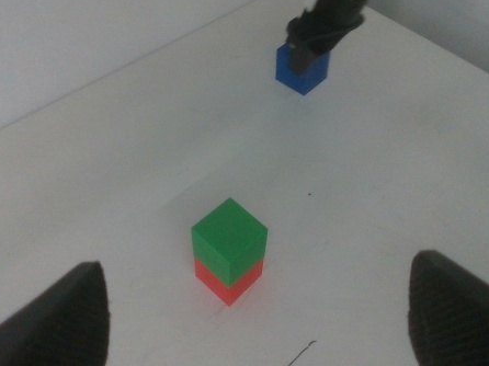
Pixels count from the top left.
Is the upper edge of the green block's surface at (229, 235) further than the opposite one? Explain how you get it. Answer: Normal (right, down, forward): [0.00, -0.49, -0.87]
Result: Yes
